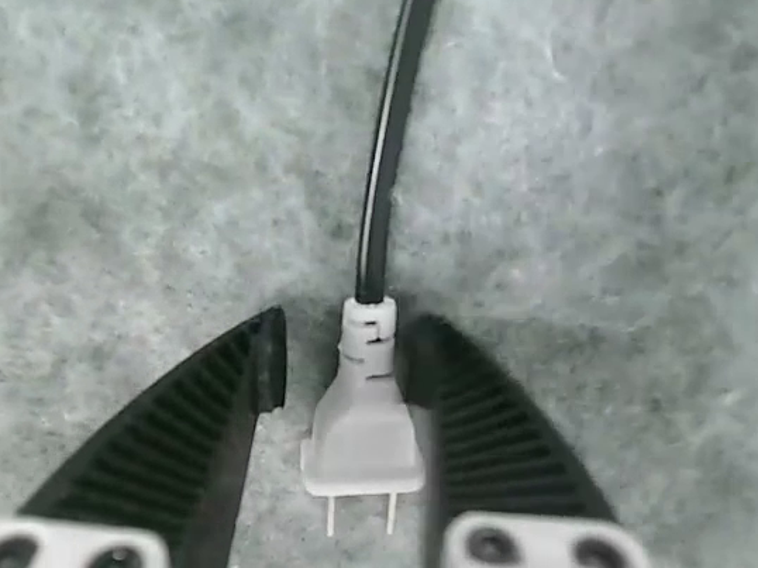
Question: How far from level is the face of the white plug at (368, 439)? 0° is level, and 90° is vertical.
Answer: 7°

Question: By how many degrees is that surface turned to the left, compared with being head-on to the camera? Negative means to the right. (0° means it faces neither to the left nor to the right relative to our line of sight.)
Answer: -7

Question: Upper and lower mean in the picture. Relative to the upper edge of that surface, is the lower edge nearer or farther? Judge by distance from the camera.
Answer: farther

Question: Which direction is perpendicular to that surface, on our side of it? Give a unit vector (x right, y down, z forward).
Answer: (0.13, 0.35, -0.93)

